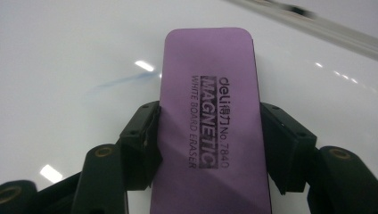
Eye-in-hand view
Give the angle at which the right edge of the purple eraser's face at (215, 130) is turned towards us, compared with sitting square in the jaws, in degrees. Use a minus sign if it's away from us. 5
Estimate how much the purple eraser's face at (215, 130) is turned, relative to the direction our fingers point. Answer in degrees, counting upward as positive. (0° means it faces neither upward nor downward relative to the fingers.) 35
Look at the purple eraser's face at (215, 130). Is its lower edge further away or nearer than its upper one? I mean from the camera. nearer
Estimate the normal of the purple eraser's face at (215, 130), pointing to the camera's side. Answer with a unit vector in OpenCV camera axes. (-0.08, -0.30, -0.95)
